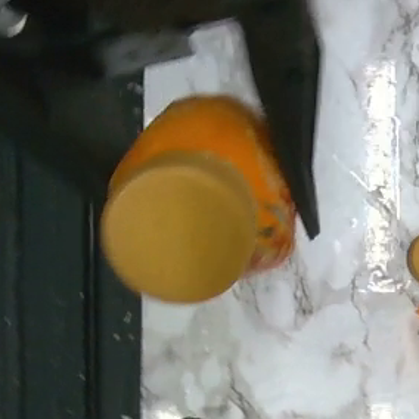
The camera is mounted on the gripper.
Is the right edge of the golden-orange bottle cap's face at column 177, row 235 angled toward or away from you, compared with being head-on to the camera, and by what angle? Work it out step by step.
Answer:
Normal (right, down, forward): [-0.04, 0.18, -0.98]
Result: Toward by 5 deg
